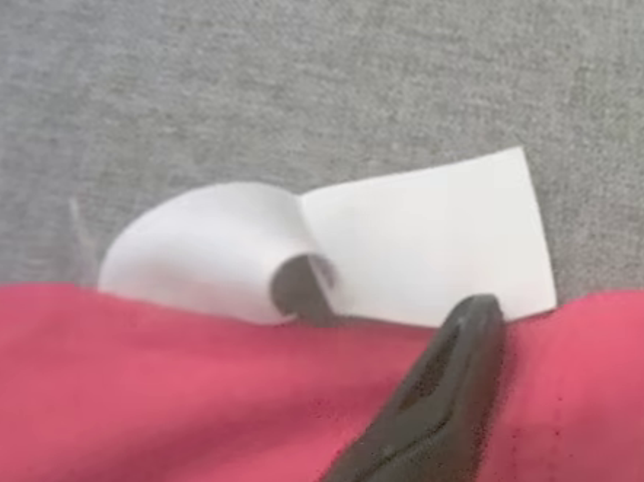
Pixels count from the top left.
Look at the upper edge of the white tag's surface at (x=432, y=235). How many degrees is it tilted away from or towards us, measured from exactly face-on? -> 22° away
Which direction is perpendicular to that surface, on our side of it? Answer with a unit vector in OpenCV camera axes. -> (-0.25, -0.37, -0.90)
